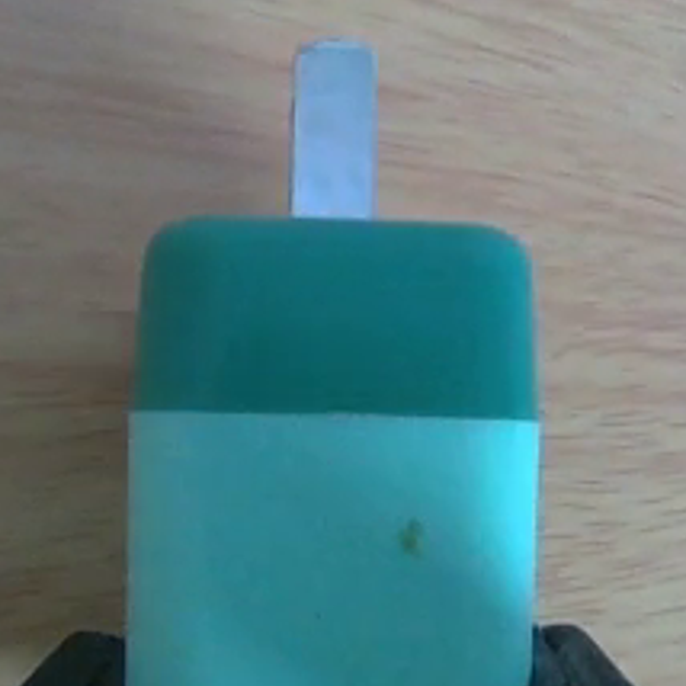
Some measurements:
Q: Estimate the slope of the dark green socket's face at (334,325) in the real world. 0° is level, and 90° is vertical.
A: 31 deg.
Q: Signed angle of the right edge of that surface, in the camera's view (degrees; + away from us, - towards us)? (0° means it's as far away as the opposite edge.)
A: 6
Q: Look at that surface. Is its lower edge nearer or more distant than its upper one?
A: Nearer.
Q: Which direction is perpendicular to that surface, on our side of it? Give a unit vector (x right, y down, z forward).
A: x=0.11, y=-0.22, z=-0.97
